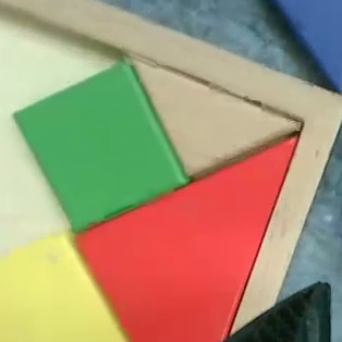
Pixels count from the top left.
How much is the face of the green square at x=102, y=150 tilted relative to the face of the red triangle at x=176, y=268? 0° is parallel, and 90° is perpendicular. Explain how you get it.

Normal (right, down, forward): (-0.33, 0.09, -0.94)
Other normal: (-0.31, 0.11, -0.94)
Result: 1 degree

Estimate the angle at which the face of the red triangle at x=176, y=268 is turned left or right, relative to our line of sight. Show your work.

Normal (right, down, forward): (-0.31, 0.11, -0.94)
Result: 18 degrees left

